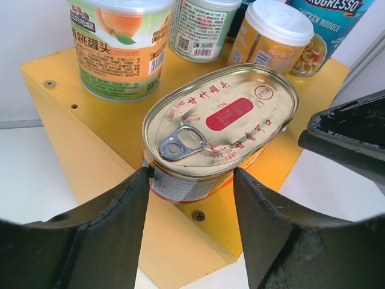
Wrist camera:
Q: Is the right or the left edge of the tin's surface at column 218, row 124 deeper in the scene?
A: right
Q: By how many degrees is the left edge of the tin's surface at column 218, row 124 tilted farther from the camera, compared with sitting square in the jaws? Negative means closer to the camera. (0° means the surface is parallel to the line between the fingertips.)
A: -10
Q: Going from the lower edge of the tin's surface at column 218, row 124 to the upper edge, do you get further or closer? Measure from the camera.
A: further
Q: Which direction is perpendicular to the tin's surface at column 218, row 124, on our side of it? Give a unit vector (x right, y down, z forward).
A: (0.17, -0.59, -0.79)
